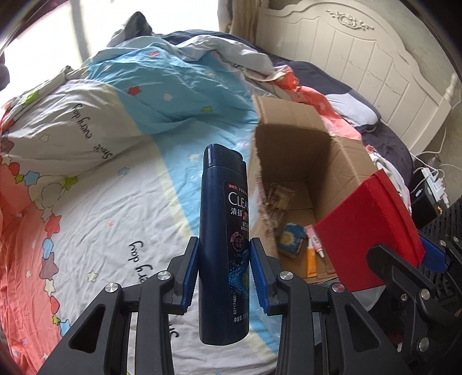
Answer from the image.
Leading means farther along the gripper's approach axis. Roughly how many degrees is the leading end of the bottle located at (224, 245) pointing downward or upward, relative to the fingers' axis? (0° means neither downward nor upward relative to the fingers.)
Upward by 53 deg
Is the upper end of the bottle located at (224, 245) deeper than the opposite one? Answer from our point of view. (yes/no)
Yes
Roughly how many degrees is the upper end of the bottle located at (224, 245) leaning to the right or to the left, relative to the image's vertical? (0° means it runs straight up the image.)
To the right by 2 deg
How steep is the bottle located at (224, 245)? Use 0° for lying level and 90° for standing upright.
9 deg
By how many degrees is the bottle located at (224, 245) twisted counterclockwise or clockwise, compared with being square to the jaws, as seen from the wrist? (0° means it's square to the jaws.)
Clockwise by 2 deg
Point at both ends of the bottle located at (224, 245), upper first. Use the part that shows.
(227, 143) and (221, 345)
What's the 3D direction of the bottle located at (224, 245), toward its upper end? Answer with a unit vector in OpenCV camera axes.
(0.01, -0.91, 0.42)
